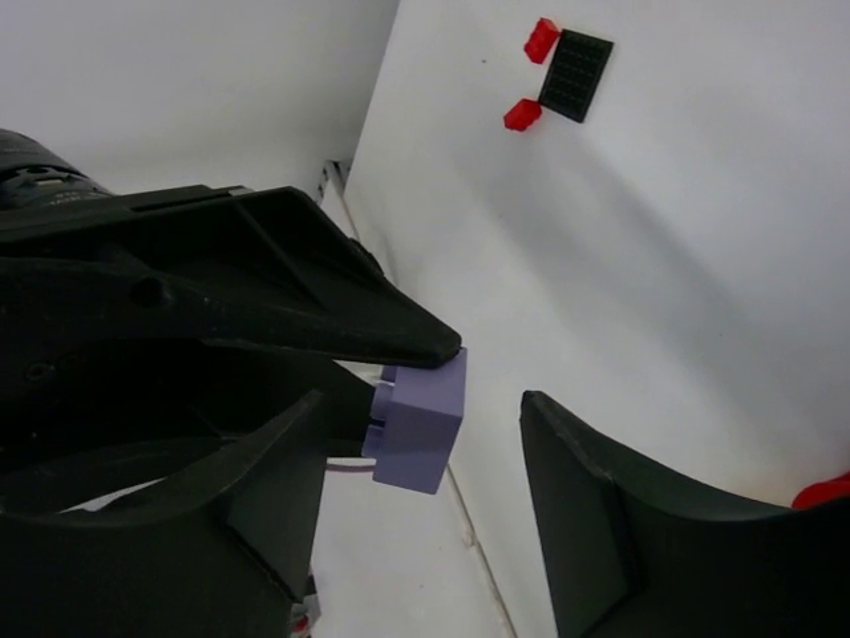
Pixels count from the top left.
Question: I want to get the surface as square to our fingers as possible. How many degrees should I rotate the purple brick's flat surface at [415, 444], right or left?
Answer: turn it 10 degrees right

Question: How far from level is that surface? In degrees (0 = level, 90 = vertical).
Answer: 56 degrees

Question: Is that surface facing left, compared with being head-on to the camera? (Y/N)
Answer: Y

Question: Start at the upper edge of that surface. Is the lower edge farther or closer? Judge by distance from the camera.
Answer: farther

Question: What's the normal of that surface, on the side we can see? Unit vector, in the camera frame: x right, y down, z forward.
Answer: (-0.17, 0.50, -0.85)

